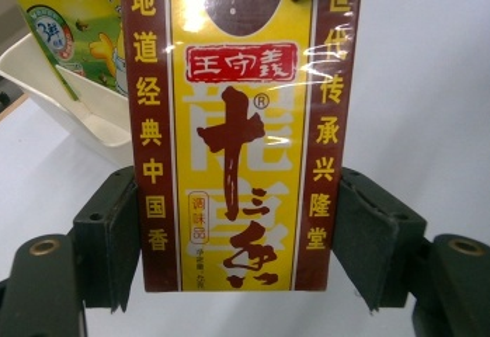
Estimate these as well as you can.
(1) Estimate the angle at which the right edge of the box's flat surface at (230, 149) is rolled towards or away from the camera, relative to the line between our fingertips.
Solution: 0 degrees.
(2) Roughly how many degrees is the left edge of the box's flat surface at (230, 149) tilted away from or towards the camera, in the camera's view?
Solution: Towards by 5 degrees.
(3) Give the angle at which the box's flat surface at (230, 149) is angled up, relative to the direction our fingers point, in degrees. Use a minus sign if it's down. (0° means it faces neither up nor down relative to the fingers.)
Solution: 5
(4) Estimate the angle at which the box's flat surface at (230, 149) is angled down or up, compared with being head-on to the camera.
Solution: Down by 9 degrees.
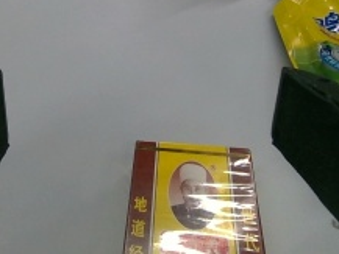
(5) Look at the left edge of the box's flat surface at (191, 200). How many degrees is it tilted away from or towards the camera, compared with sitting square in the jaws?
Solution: Away by 5 degrees.
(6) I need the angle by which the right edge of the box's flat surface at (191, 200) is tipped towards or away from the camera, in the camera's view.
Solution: Away by 7 degrees.
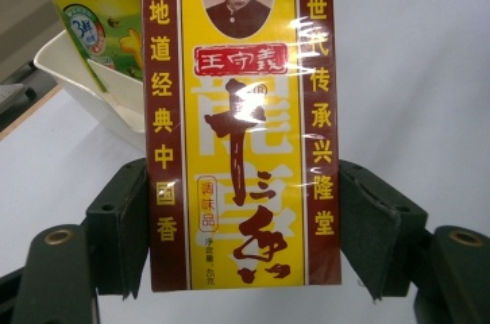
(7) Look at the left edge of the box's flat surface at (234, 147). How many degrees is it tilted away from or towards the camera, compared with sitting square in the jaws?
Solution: 0 degrees.
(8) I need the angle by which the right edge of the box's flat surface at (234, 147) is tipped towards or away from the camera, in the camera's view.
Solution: Away by 5 degrees.
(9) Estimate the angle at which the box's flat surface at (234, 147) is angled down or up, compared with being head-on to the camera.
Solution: Down by 1 degree.
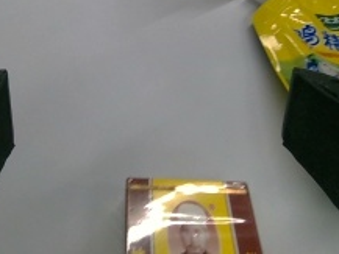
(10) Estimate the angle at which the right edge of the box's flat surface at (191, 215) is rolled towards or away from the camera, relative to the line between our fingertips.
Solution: Away by 2 degrees.
